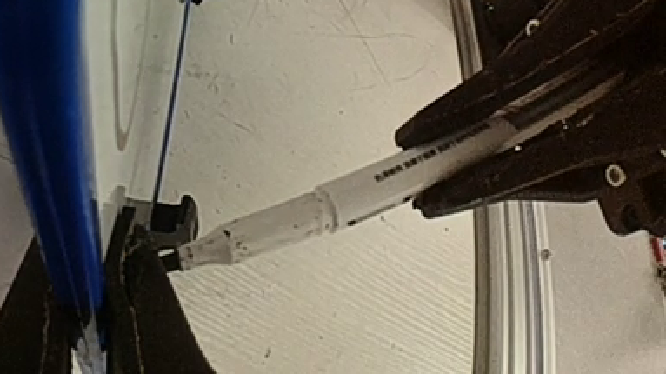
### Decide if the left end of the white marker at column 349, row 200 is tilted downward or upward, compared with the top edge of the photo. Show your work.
Ends: left column 177, row 257; right column 514, row 124
Result: Downward.

